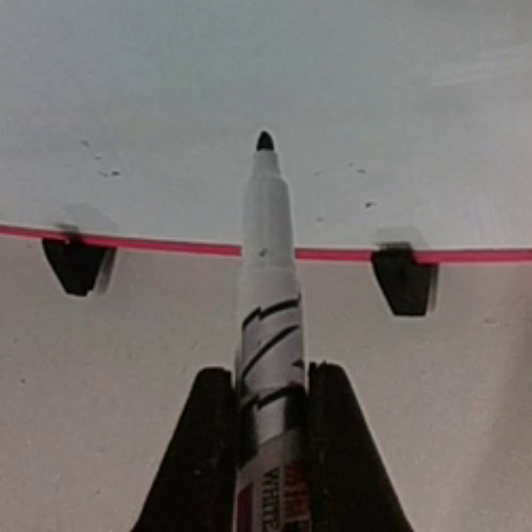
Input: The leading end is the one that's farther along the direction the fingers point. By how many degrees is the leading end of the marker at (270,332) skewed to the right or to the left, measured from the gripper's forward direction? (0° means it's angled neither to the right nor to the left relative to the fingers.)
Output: 1 deg left.
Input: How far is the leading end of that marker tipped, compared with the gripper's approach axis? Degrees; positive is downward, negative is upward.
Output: 1
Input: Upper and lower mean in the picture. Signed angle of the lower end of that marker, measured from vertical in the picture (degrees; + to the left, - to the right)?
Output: -1
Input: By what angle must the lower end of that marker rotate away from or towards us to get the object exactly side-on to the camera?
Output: Turn it 44 deg away from us.
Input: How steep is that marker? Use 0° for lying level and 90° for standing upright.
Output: 26 deg.
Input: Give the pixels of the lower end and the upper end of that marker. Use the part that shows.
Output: (274,531) and (266,132)
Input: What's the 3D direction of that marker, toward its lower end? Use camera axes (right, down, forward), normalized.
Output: [0.01, 0.70, -0.72]
